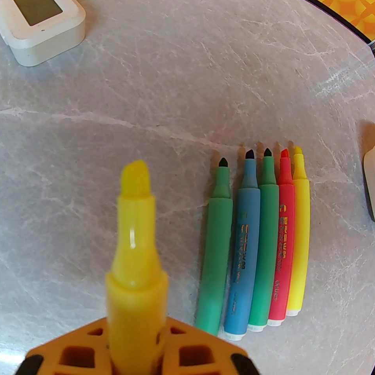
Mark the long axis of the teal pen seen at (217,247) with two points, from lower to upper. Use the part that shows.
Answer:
(205,334) and (222,157)
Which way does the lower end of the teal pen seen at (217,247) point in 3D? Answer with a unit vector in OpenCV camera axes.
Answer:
(-0.06, 0.98, -0.18)
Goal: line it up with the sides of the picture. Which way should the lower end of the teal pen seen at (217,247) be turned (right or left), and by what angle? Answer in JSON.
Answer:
{"turn": "right", "degrees": 6}
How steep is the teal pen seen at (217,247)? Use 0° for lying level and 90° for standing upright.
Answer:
1°
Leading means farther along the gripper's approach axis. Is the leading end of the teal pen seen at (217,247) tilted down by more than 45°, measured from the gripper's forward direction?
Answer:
no
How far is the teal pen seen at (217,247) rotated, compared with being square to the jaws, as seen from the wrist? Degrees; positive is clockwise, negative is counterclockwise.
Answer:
8
